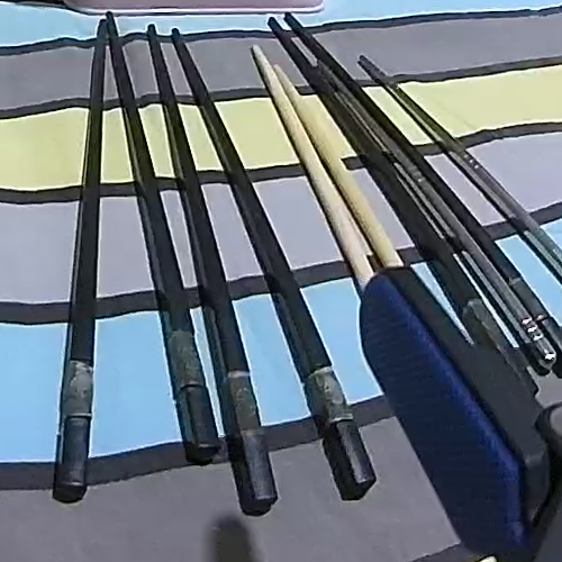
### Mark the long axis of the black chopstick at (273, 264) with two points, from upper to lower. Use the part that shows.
(174, 32) and (362, 496)

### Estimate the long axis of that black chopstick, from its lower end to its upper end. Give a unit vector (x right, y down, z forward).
[-0.31, -0.73, 0.61]

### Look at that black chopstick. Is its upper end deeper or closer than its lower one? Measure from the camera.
deeper

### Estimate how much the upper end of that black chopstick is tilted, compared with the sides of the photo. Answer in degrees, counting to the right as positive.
-22

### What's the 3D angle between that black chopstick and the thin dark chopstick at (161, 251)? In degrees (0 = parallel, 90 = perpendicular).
2°

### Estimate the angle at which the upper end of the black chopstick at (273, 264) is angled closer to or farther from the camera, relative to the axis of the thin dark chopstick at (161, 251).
0°

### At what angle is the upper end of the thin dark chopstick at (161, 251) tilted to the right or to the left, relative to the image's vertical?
to the left by 12°

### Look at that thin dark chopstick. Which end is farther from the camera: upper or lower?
the upper end

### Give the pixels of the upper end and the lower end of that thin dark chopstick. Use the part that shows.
(114, 39) and (205, 462)

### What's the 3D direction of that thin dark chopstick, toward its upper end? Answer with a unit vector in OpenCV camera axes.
[-0.28, -0.74, 0.61]

